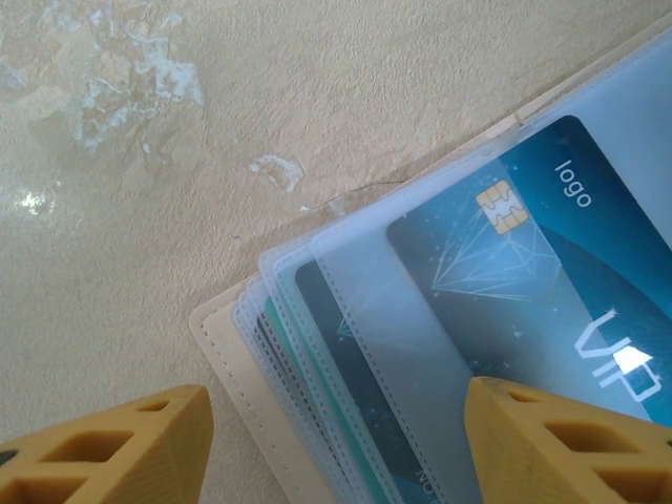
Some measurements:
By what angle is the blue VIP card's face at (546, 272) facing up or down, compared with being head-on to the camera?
up by 1°
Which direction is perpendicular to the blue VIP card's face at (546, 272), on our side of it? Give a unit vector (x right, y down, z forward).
[-0.08, -0.06, -1.00]
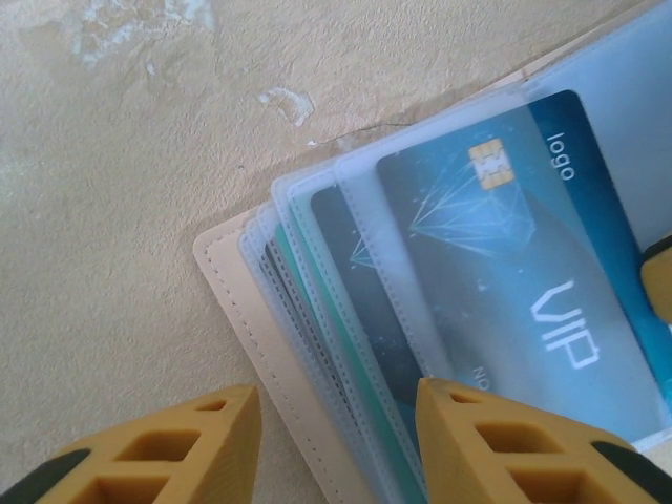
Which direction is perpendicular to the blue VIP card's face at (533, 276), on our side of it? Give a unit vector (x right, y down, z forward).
[0.02, -0.02, -1.00]
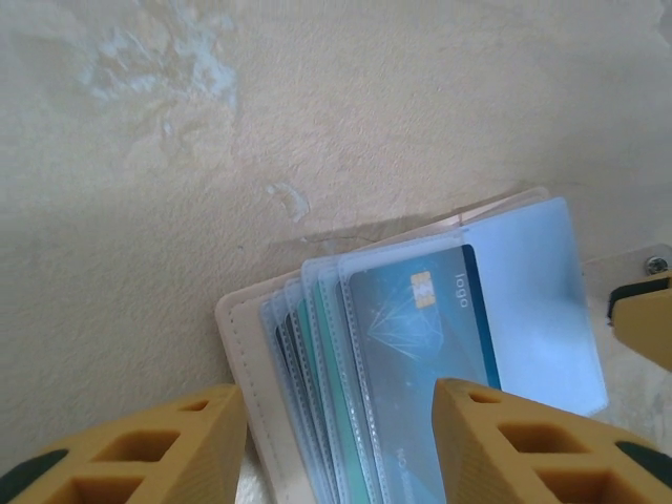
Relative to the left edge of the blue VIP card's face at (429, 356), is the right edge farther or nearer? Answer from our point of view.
farther
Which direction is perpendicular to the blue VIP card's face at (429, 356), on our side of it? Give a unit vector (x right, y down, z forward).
[0.47, -0.07, -0.88]
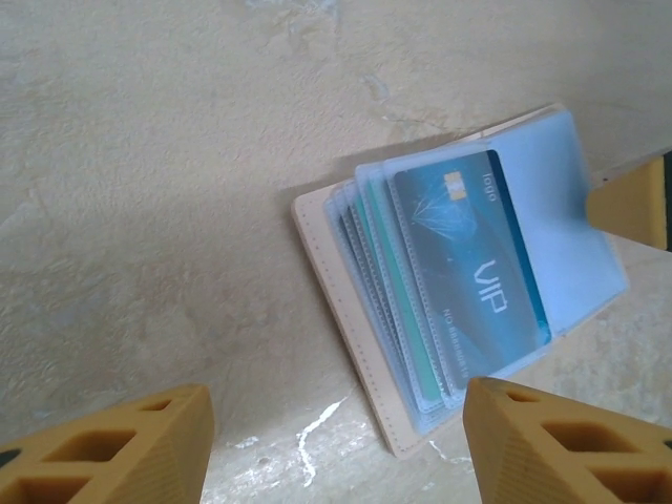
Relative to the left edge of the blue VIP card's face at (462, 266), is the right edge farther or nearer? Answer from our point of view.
farther
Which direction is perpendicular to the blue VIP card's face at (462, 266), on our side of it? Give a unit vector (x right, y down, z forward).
[0.37, -0.09, -0.92]
